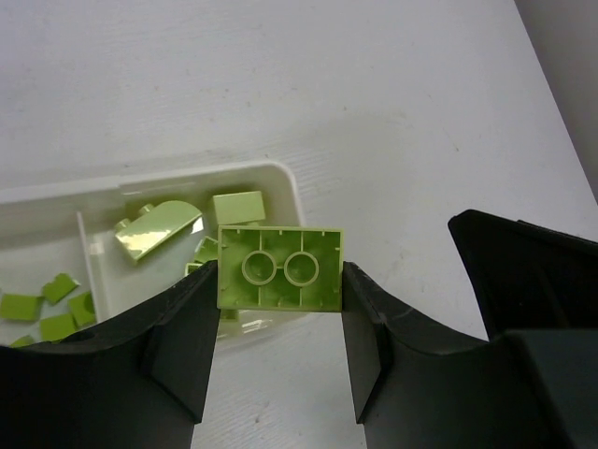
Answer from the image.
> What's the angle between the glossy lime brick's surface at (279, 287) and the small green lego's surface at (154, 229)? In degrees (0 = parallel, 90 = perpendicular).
21 deg
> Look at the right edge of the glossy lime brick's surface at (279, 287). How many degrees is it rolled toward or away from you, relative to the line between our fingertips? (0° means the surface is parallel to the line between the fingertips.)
Away by 4 deg
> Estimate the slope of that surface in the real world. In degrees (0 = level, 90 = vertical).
19 deg
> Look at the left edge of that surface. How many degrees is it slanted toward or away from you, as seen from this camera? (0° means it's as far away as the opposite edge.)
Toward by 1 deg
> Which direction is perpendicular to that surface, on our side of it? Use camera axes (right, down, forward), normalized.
(0.06, -0.05, -1.00)
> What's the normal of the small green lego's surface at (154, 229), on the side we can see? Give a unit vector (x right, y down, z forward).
(0.39, -0.20, -0.90)
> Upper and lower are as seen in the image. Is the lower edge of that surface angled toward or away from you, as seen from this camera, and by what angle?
Toward by 11 deg
